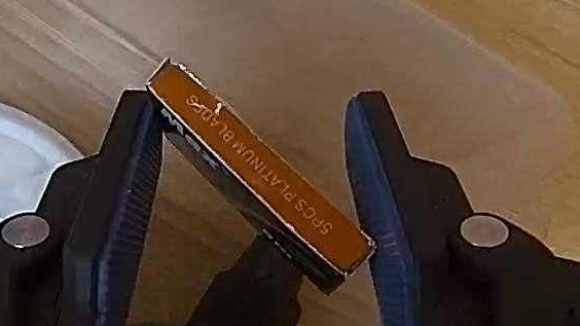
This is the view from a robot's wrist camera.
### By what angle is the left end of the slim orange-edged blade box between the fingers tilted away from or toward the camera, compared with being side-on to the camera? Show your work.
Ends: left column 152, row 69; right column 355, row 272
Axis, right to left (right, down, forward): x=-0.70, y=-0.69, z=0.19
Result: Away by 14 degrees

